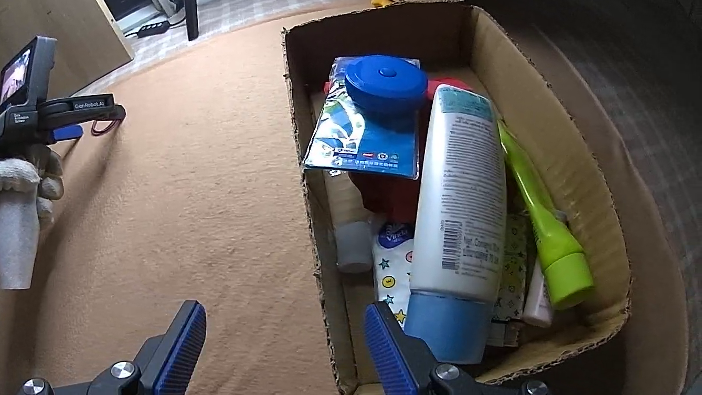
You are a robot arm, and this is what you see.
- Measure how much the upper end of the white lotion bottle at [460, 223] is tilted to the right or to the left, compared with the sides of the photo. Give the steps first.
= Ends: upper [460, 84]; lower [439, 361]
Result: 4 degrees right
